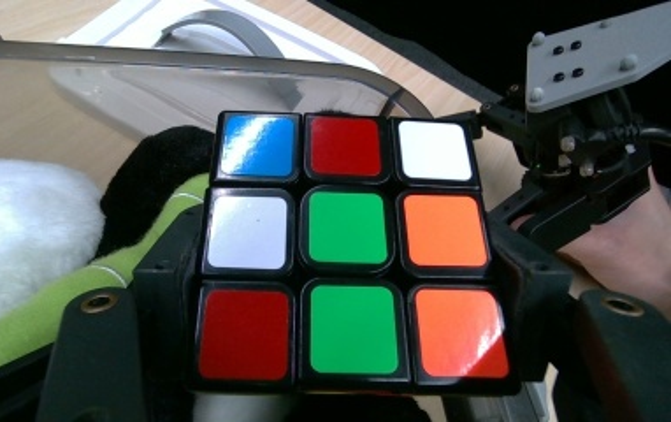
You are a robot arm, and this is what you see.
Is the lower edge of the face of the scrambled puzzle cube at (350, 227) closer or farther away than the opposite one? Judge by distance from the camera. closer
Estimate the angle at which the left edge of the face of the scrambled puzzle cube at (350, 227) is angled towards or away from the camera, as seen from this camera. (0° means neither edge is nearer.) 8 deg towards the camera
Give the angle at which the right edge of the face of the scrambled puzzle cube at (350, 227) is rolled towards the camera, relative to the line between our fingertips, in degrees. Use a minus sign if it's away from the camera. 0
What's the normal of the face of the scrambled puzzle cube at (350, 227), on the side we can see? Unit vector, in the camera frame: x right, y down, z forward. [0.09, -0.43, -0.90]
